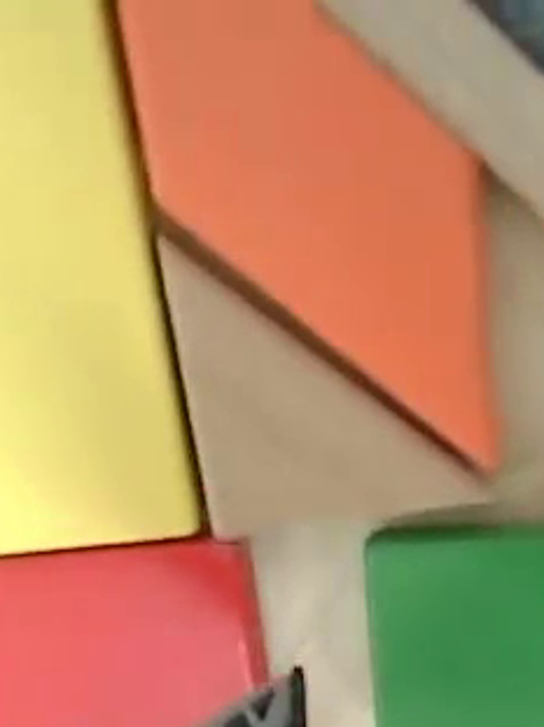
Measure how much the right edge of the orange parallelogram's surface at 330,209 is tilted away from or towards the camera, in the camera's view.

Towards by 2°

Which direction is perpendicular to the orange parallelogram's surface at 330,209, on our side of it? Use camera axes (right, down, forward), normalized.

[-0.09, 0.23, -0.97]

